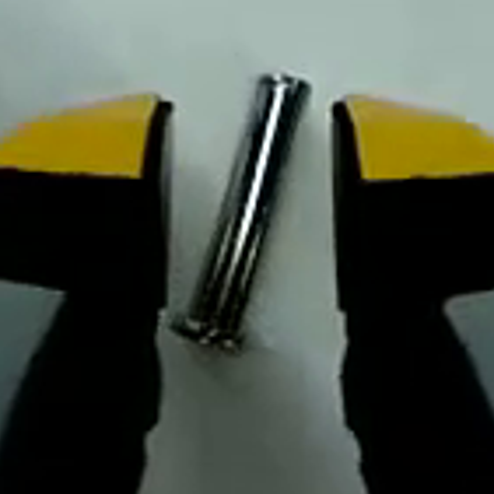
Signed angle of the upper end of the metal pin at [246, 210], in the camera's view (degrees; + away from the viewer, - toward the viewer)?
5
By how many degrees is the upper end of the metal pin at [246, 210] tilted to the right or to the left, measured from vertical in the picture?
16 degrees to the right.
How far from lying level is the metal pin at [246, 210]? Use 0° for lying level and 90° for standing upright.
3 degrees.
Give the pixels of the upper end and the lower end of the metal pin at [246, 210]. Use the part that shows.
[284, 74] and [205, 344]
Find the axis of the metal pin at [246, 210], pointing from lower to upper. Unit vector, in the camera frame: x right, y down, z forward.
(0.26, -0.97, 0.04)
